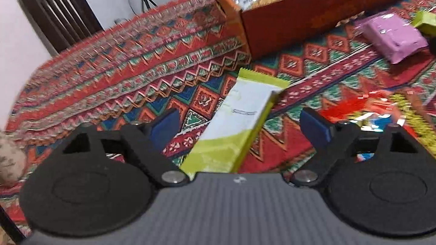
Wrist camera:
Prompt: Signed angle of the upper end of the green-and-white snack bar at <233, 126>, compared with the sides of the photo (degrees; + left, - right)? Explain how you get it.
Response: Ends: upper <268, 69>; lower <197, 181>
Result: -32

